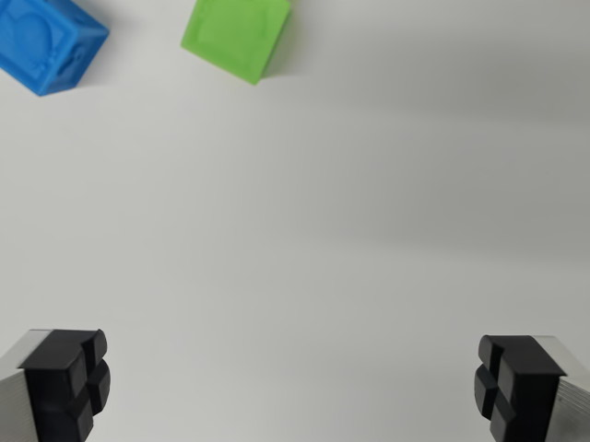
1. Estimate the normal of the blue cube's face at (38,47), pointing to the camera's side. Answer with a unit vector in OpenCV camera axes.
[0.03, 0.40, -0.91]
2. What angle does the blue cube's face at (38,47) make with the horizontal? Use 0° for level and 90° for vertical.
4°
